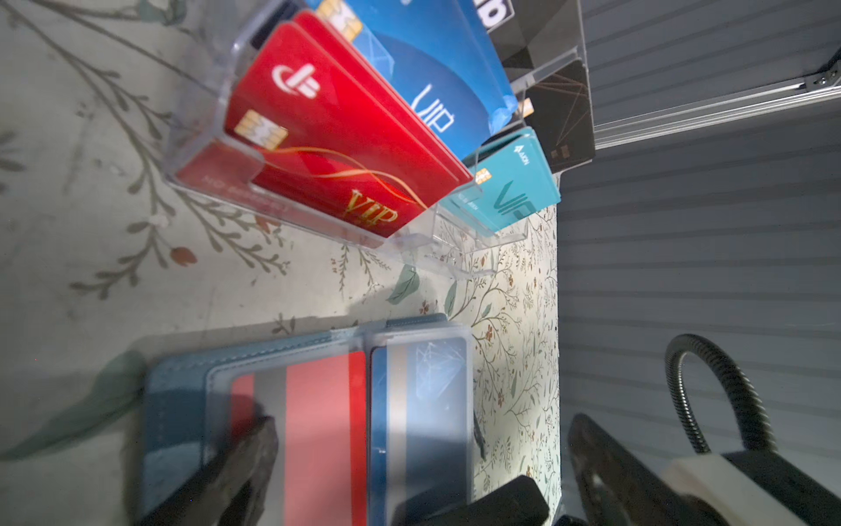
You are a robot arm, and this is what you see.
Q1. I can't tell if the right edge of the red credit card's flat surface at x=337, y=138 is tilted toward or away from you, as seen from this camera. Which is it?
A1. away from me

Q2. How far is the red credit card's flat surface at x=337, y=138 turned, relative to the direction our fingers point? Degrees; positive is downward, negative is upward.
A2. 38

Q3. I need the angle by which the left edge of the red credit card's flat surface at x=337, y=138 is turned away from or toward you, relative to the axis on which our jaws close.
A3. toward me by 18°

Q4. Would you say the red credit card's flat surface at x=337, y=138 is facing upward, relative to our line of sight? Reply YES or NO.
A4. NO

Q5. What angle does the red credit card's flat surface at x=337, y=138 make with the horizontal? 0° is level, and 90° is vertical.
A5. 62°

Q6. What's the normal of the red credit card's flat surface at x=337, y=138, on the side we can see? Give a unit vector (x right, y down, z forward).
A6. x=0.32, y=0.86, z=-0.40

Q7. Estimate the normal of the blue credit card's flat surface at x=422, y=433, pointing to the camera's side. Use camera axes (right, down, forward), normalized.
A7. x=0.58, y=-0.04, z=-0.82

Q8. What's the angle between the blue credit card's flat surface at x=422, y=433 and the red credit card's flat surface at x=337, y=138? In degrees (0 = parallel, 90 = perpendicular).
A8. 61°

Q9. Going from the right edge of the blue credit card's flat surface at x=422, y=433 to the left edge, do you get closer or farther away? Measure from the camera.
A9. closer

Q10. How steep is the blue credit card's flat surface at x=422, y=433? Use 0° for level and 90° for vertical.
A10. 21°

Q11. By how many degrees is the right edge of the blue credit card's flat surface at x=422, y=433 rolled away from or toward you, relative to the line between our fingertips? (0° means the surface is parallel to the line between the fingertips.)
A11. away from me by 35°

